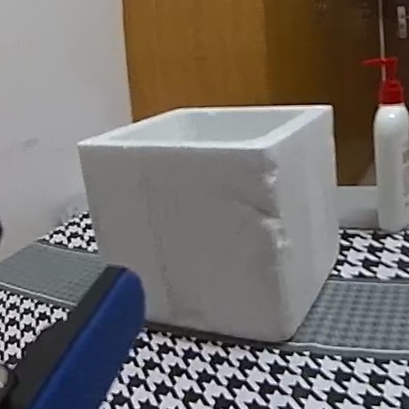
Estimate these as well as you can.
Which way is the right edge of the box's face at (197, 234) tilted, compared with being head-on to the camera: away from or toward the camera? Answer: toward
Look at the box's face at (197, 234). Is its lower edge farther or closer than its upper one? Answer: farther
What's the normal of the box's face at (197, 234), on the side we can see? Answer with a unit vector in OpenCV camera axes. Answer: x=-0.46, y=0.34, z=-0.82
